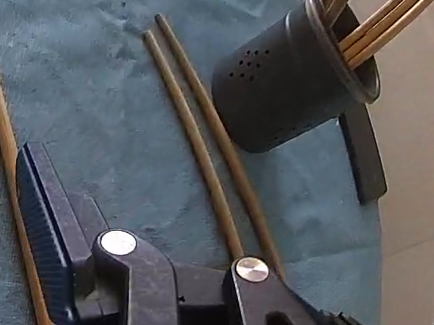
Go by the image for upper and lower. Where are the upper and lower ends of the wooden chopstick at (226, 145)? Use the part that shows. (156, 14) and (280, 280)
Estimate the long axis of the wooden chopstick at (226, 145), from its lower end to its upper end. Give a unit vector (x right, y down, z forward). x=-0.45, y=-0.88, z=-0.14
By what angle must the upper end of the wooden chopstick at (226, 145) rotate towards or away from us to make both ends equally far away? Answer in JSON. {"turn": "away", "degrees": 7}
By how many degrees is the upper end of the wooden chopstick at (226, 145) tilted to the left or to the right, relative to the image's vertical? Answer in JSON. {"direction": "left", "degrees": 25}
